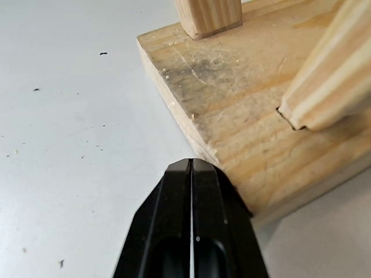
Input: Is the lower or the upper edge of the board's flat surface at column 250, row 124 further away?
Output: Upper
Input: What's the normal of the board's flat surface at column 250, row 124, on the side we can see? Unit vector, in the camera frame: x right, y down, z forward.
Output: (-0.11, -0.53, -0.84)
